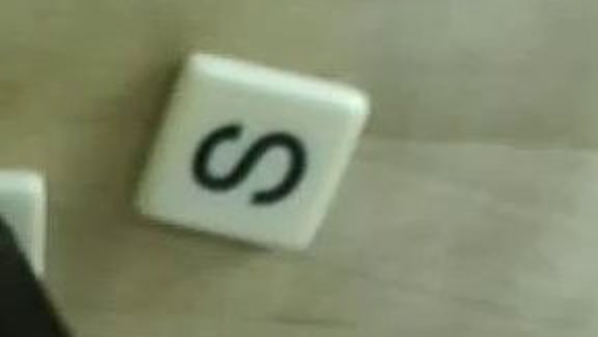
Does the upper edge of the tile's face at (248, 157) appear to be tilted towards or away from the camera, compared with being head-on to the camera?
towards the camera

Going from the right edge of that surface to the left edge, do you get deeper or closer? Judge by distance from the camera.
closer

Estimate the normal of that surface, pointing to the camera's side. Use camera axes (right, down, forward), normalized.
x=0.21, y=0.41, z=-0.89

